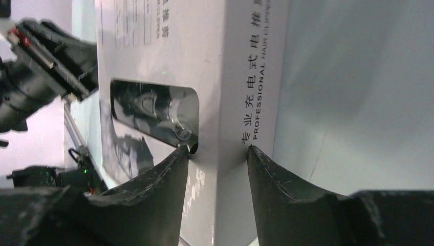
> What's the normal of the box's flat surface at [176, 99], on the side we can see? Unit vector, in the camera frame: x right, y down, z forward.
(-0.69, 0.13, -0.71)
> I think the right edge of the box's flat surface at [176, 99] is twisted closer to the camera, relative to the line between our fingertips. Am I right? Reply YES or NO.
YES
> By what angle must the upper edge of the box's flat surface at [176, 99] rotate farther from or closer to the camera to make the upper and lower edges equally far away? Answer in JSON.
{"turn": "farther", "degrees": 6}
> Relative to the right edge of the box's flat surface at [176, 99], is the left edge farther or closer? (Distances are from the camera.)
Farther
